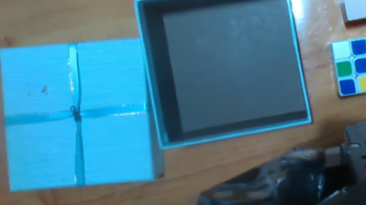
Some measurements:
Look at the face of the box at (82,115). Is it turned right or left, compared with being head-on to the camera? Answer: Left
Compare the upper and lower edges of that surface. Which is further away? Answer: The lower edge
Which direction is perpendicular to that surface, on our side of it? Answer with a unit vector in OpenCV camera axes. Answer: x=-0.26, y=0.12, z=-0.96
